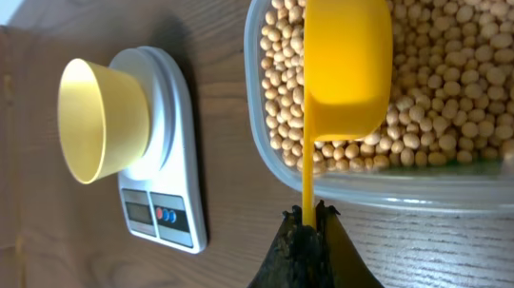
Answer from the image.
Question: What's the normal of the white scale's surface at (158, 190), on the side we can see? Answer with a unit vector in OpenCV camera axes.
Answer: x=-0.69, y=0.20, z=-0.70

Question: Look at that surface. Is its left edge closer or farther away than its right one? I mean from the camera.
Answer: farther away

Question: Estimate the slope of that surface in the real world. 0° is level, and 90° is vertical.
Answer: 7°

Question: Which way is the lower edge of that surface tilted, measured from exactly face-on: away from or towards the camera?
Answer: away from the camera

